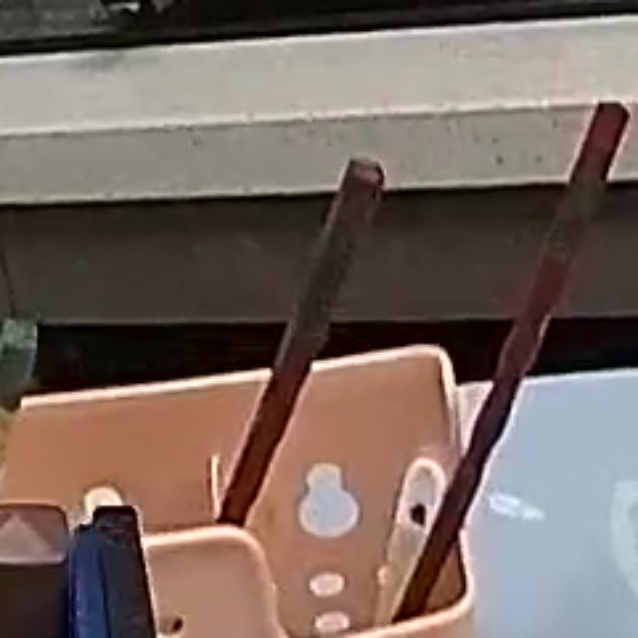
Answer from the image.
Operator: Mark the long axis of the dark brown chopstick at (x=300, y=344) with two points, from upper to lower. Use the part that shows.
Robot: (x=370, y=162) and (x=228, y=526)
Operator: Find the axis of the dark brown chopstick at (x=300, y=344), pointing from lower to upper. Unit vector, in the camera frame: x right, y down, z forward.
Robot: [0.32, -0.82, -0.48]
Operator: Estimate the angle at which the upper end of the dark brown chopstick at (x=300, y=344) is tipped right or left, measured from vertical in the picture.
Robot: 21° right
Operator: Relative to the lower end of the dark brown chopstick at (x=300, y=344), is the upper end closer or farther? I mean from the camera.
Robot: closer
